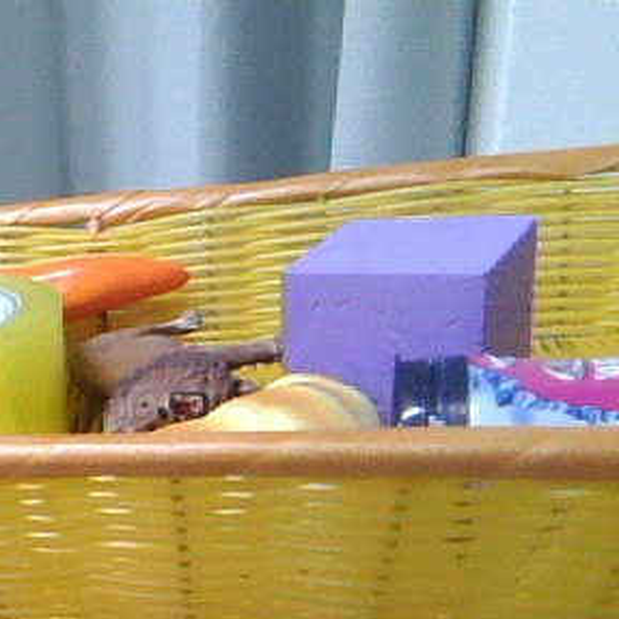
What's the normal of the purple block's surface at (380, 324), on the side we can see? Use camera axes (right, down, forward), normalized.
[-0.32, 0.17, -0.93]

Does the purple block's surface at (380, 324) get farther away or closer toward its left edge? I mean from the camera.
Farther away.

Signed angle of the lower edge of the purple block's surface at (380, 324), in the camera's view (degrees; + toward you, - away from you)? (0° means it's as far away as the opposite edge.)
-11

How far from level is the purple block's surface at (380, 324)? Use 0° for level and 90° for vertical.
84°.

